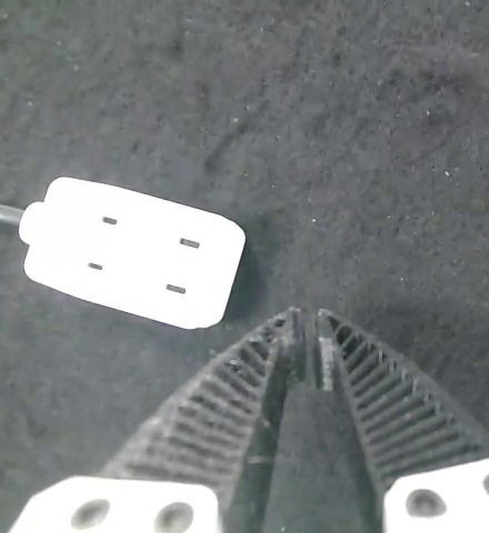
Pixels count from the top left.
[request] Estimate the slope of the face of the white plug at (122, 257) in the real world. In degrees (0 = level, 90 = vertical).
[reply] 2°
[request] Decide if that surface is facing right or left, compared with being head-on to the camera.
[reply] Left
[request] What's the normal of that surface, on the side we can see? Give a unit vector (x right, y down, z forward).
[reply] (-0.19, -0.06, -0.98)
